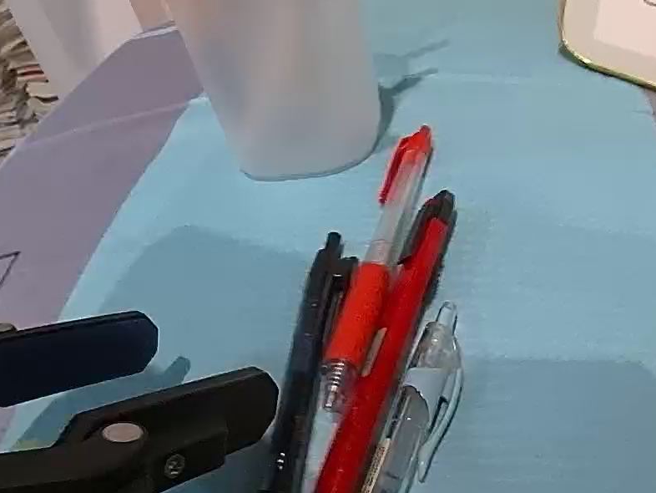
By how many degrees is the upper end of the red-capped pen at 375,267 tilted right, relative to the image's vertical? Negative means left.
18

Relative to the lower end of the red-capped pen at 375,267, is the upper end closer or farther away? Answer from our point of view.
farther away

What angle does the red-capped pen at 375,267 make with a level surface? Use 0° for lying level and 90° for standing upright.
5 degrees

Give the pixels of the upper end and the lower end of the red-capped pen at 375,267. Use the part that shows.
422,125 and 330,411

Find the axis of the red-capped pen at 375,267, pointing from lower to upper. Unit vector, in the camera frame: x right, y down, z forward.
[0.27, -0.66, 0.70]

